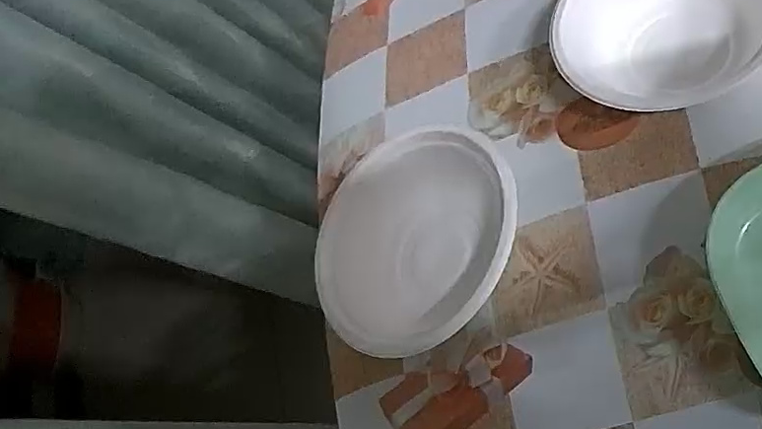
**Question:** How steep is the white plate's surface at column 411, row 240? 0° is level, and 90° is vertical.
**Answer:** 2 deg

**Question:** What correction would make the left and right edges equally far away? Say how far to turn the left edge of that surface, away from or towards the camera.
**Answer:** turn it 39 deg towards the camera

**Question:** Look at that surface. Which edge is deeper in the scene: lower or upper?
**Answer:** upper

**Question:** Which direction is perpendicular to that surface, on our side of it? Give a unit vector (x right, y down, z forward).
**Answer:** (-0.64, -0.30, -0.71)

